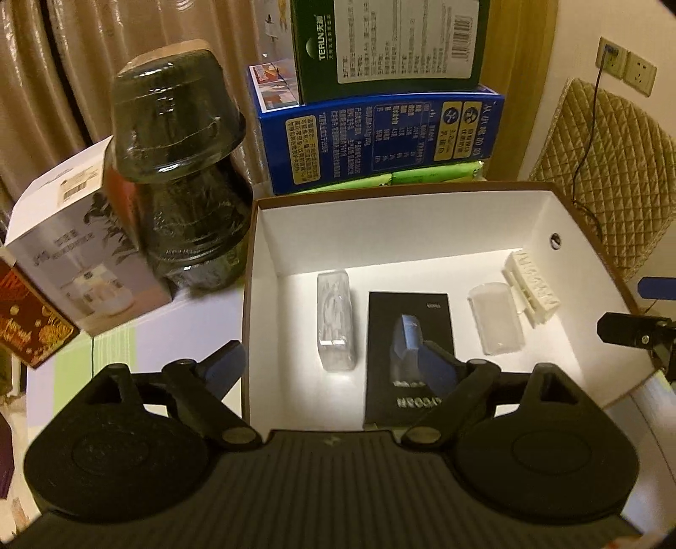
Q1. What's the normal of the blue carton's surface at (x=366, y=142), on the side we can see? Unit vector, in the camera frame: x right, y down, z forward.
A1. x=0.30, y=0.75, z=-0.59

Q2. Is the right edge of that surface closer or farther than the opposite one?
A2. Farther.

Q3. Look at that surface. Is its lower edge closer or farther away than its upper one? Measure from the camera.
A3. Farther away.

